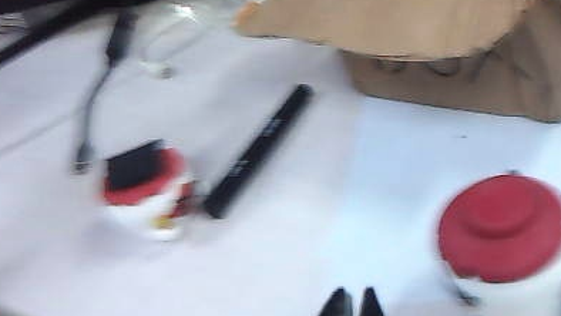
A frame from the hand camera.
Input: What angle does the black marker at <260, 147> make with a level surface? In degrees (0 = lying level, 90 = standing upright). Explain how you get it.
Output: Ends: upper <308, 86>; lower <208, 213>
Axis, lower to upper (right, down, forward): x=0.46, y=-0.64, z=0.62
Up: x=-0.28, y=-0.76, z=-0.59
Result: 1 degree
